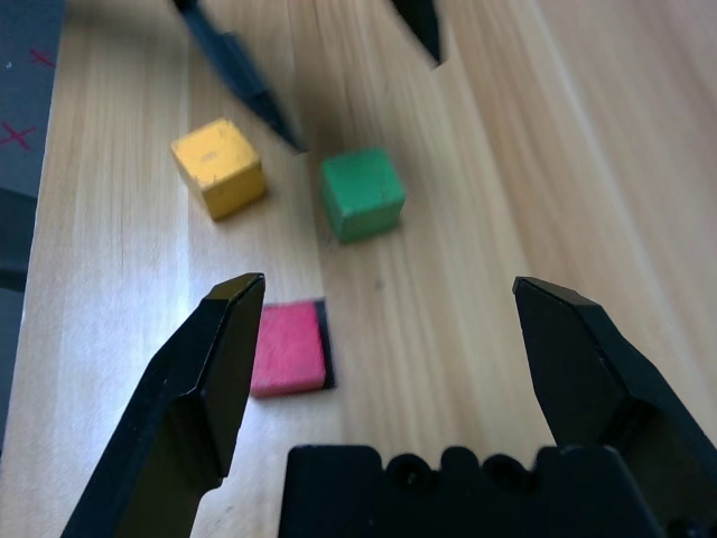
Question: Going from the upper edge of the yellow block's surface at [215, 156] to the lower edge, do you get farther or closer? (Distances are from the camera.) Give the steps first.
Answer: Normal (right, down, forward): [0.12, -0.39, -0.92]
Result: Closer

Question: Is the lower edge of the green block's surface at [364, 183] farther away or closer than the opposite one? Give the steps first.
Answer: Normal (right, down, forward): [0.09, -0.41, -0.91]
Result: Closer

